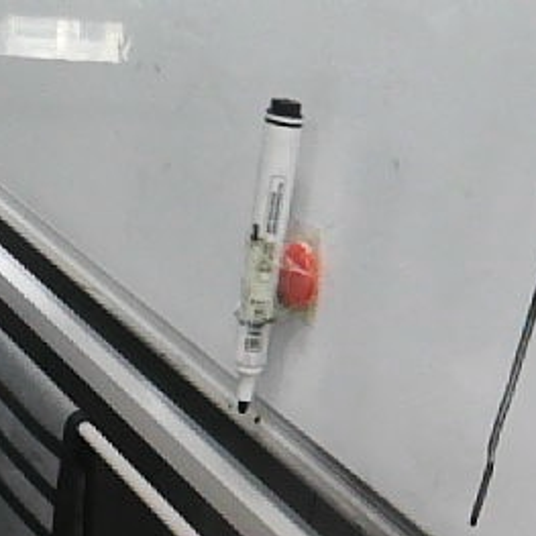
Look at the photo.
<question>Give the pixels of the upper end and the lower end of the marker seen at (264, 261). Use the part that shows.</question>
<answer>(286, 99) and (243, 413)</answer>
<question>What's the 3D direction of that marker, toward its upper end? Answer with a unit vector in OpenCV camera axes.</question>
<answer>(0.14, -0.95, -0.28)</answer>
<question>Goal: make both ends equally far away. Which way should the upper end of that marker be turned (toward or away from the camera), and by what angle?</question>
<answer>Turn it 16 deg away from the camera</answer>
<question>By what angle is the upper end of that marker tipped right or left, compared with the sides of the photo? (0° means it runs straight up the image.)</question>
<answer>8 deg right</answer>
